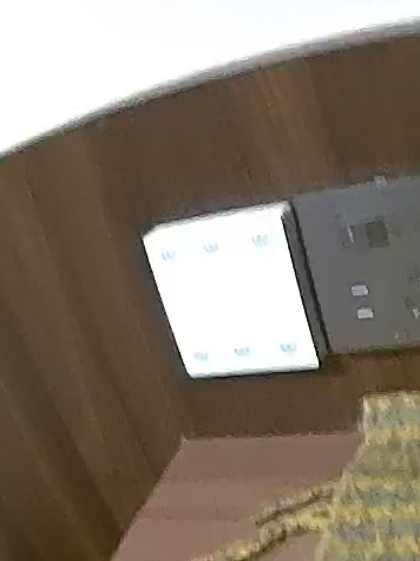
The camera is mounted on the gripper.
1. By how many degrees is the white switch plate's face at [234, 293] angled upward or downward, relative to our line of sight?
29° down
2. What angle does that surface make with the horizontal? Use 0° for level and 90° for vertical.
89°
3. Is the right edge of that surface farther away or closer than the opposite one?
closer
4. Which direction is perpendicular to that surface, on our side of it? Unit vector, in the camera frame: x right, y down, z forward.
[-0.45, 0.43, -0.78]
